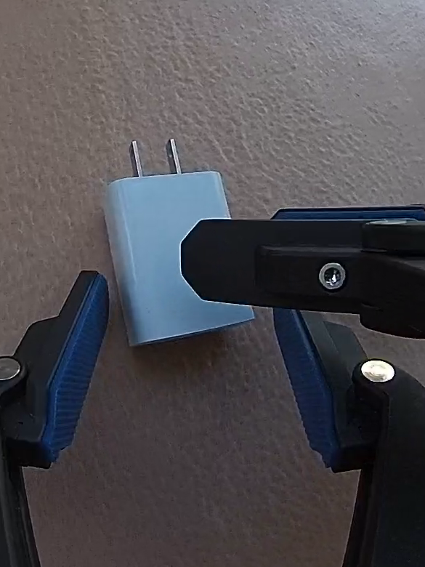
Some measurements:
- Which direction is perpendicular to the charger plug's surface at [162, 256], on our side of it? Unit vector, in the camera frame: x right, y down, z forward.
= [0.28, -0.15, -0.95]
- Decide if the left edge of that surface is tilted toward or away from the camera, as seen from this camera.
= Toward
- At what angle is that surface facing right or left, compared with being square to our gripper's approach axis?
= Right by 16°
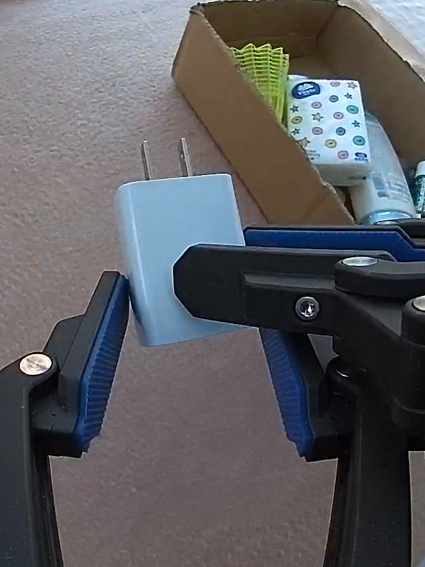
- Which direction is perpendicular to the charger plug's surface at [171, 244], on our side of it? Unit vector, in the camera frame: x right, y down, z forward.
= [0.22, -0.05, -0.97]
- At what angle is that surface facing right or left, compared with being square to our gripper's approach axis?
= Right by 11°
